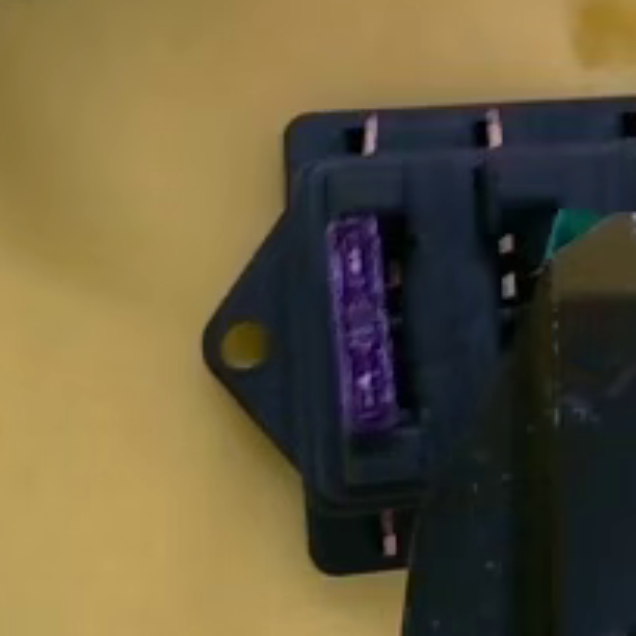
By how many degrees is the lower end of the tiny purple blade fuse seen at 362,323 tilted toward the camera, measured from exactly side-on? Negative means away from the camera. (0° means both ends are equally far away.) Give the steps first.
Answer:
Ends: lower 372,433; upper 352,216
Axis, upper to lower (right, down, forward): x=0.10, y=0.99, z=-0.05
Result: 2
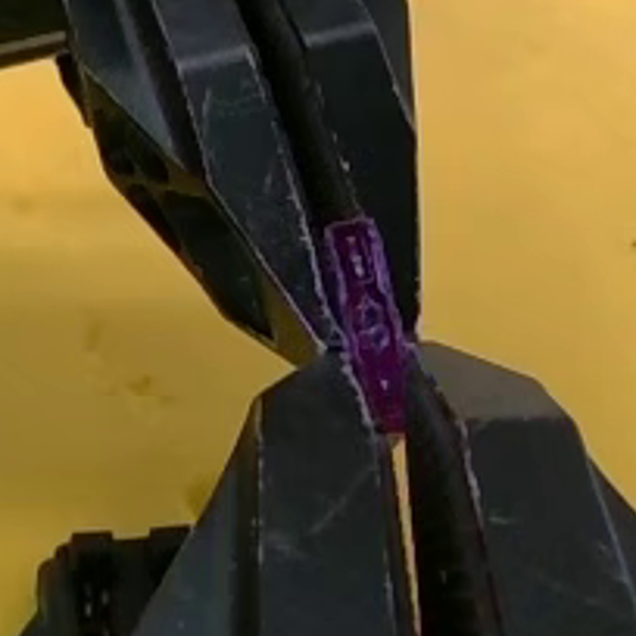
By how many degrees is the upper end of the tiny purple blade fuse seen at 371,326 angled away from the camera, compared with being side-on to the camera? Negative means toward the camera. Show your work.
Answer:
Ends: upper 347,220; lower 394,433
Axis, lower to upper (right, down, forward): x=-0.10, y=-0.61, z=0.79
Result: 51
